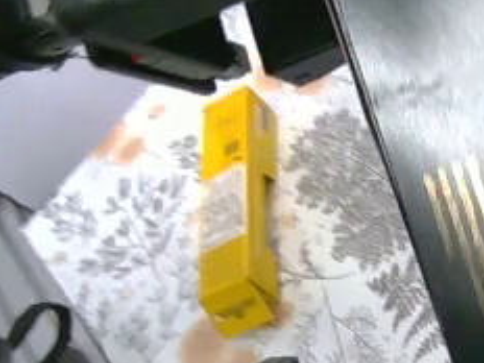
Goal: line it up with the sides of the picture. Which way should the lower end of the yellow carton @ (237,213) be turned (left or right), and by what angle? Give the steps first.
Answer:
Ends: lower (236,336); upper (239,88)
Result: turn it 1 degree right
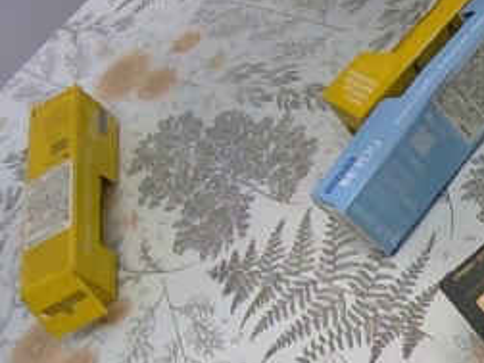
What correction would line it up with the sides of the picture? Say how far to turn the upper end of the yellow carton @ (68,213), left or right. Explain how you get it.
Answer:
Ends: upper (75,86); lower (61,335)
Result: turn it 3 degrees left
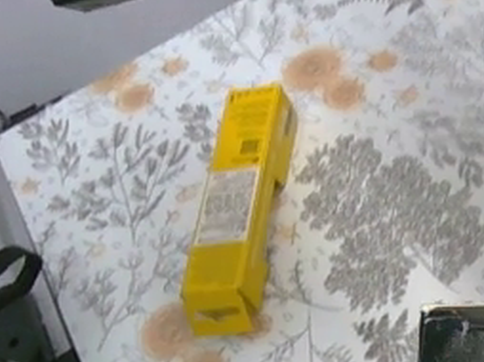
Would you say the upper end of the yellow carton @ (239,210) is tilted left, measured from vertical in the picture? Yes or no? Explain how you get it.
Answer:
Ends: upper (272,84); lower (205,335)
Result: no
